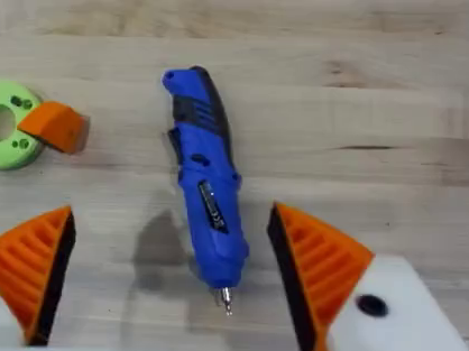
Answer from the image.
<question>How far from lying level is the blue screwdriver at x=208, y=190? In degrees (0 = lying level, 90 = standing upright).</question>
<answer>3°</answer>
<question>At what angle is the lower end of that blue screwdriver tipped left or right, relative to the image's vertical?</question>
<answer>10° right</answer>
